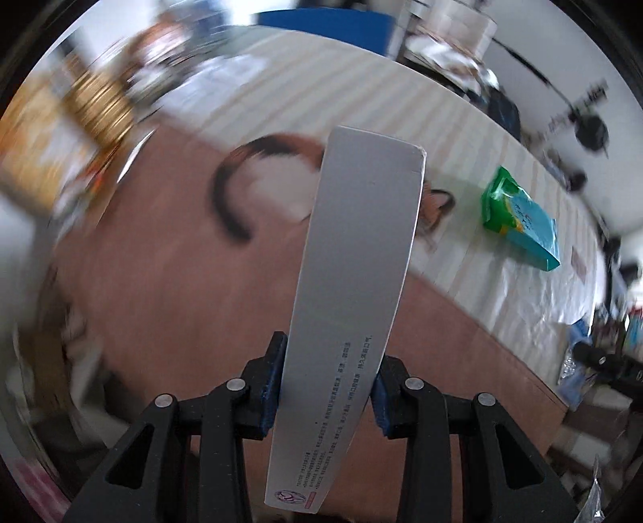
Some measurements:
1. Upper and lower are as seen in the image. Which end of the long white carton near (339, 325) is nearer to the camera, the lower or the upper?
upper
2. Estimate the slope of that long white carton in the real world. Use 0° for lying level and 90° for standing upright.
22°
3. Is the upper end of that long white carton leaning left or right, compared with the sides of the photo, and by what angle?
right by 13°
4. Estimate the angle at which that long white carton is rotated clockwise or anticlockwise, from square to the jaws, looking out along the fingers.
clockwise by 10°
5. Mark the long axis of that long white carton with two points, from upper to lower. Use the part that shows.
(376, 132) and (289, 510)
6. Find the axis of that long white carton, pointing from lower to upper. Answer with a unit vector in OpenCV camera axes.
[0.19, -0.98, -0.11]
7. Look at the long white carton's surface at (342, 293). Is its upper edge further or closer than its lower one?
closer
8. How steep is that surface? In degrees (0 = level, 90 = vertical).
21°
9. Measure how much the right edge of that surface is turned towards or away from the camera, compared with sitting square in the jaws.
towards by 4°
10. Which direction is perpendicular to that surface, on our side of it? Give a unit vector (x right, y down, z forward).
[-0.06, 0.09, -0.99]
